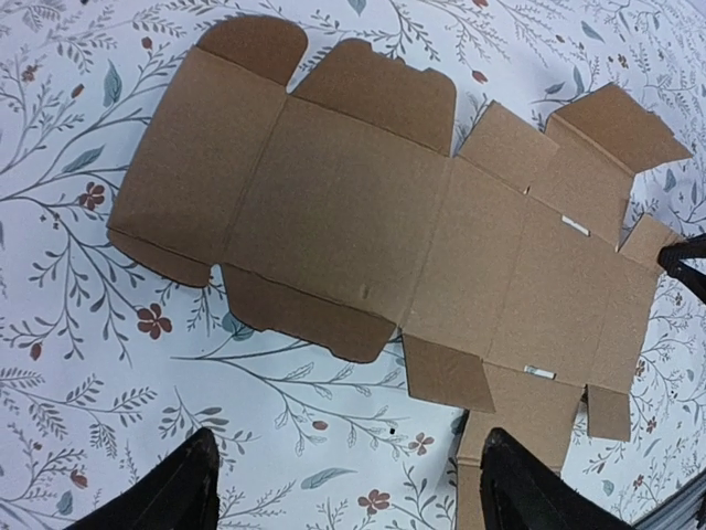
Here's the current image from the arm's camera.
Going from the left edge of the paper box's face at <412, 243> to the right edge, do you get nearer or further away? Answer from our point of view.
further away
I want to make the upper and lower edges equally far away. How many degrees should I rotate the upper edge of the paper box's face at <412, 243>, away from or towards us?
turn it towards us by 4°
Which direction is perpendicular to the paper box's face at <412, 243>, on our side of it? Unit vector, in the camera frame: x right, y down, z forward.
(0.25, -0.01, -0.97)
